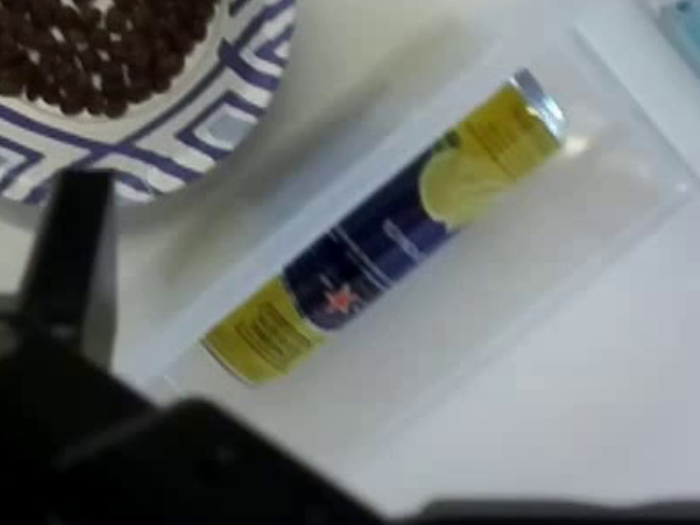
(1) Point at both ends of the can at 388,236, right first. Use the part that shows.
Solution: 551,97 and 225,373
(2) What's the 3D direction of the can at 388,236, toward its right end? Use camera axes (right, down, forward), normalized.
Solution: x=0.75, y=-0.64, z=-0.17
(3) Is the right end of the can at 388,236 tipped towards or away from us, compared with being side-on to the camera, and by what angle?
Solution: towards us by 8°
